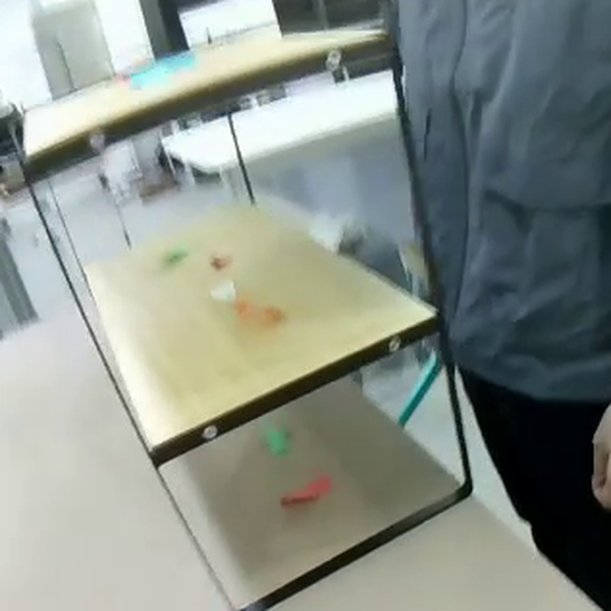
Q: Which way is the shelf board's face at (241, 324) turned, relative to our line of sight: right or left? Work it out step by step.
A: Normal (right, down, forward): [-0.25, -0.87, -0.42]
Result: left
